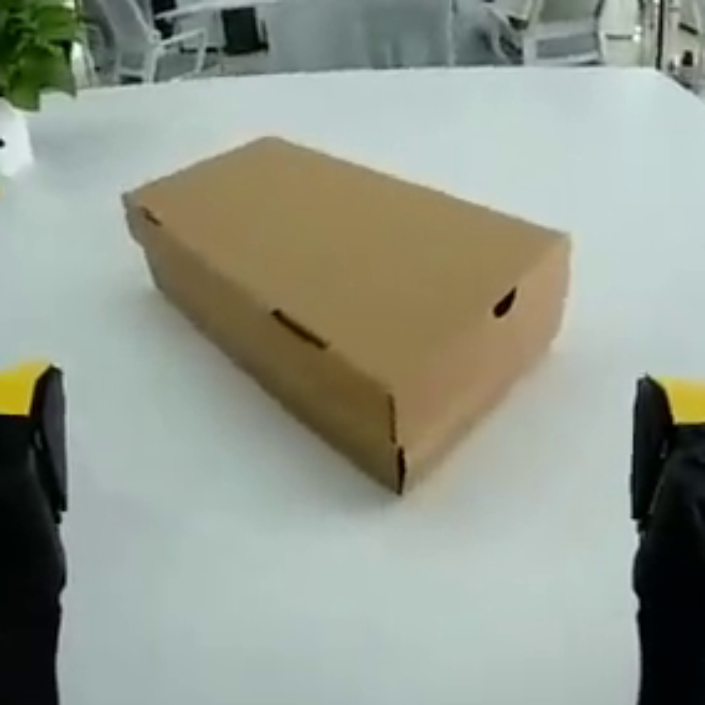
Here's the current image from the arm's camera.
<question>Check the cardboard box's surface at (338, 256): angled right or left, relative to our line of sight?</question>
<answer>Left</answer>
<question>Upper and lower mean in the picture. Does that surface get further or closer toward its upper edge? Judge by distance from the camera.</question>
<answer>Further</answer>
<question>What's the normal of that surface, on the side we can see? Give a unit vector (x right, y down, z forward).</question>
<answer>(-0.08, -0.72, -0.69)</answer>
